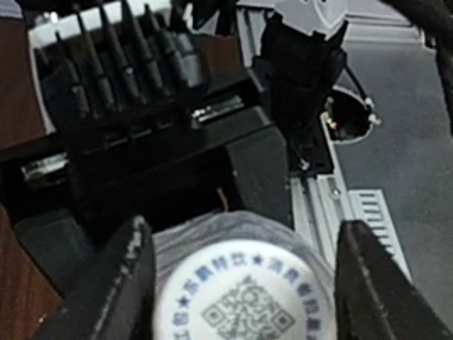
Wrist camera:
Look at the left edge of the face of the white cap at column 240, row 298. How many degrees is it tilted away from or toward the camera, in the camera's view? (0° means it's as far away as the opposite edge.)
toward by 6 deg
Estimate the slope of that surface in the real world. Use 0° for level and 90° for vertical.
32 deg
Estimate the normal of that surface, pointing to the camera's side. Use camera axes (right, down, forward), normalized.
x=0.08, y=-0.14, z=-0.99
